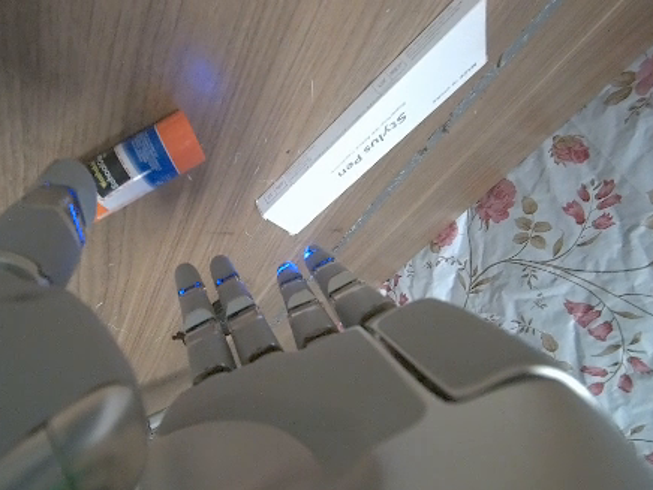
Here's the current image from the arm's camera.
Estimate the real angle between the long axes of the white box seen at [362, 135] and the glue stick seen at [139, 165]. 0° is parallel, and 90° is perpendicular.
25 degrees
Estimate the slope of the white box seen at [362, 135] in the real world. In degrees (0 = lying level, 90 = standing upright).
0 degrees
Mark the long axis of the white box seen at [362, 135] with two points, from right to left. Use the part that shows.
[492, 12] and [269, 223]
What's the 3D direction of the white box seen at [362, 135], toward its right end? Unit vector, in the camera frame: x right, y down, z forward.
x=0.78, y=-0.61, z=-0.18
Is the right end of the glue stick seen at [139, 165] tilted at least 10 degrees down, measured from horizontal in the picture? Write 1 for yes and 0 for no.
0
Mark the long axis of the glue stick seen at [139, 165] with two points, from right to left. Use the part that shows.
[193, 131] and [83, 201]
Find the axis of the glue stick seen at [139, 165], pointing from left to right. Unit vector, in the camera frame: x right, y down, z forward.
x=0.83, y=-0.50, z=0.25
